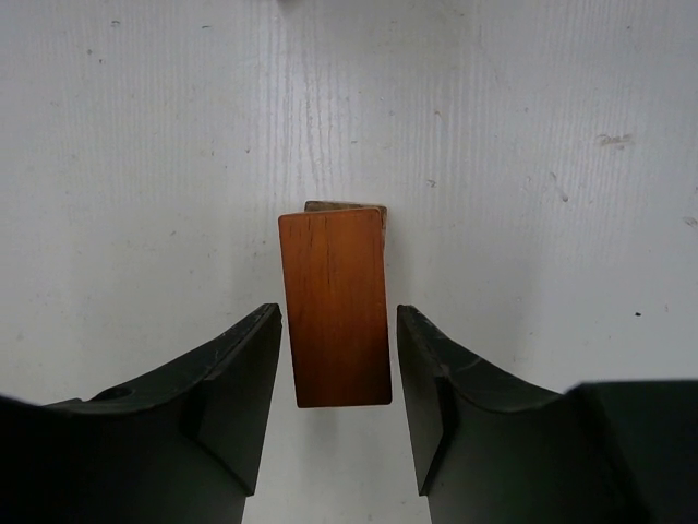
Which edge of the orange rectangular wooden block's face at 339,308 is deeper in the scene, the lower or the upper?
The lower edge.
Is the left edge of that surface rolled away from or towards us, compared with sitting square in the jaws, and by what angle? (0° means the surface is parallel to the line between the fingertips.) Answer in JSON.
{"direction": "away", "degrees": 5}
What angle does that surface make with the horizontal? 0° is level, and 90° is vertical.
1 degree.
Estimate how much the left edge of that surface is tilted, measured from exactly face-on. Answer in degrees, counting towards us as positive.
-7
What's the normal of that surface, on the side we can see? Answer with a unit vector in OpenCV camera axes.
[-0.09, 0.14, -0.99]
